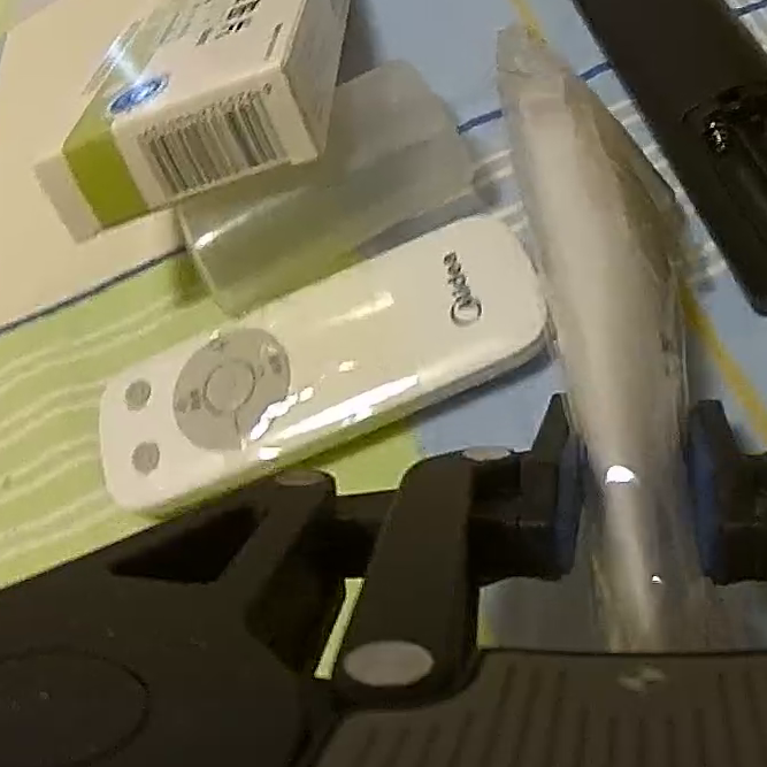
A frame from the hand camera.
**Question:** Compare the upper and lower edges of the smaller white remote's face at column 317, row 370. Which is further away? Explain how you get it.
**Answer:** Normal (right, down, forward): (-0.32, -0.38, -0.87)
Result: The upper edge

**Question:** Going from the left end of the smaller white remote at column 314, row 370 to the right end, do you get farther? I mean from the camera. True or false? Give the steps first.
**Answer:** Ends: right column 534, row 272; left column 97, row 467
Axis, left to right (right, down, forward): (0.90, -0.41, -0.15)
Result: False

